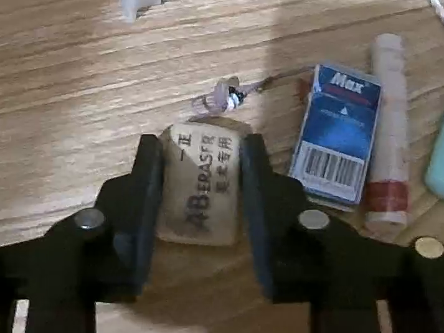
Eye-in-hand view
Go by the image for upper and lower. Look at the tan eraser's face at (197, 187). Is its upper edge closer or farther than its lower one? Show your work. Normal (right, down, forward): (0.03, -0.29, -0.96)
Result: farther
